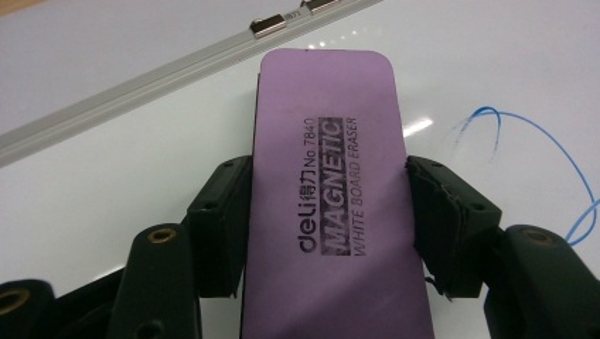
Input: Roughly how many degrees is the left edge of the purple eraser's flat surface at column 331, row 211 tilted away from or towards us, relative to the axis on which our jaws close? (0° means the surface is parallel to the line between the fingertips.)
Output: 2 degrees towards
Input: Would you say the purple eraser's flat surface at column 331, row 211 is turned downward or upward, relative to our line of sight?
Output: up
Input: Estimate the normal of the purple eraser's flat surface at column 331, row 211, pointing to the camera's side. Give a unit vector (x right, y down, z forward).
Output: x=0.04, y=-0.38, z=-0.92
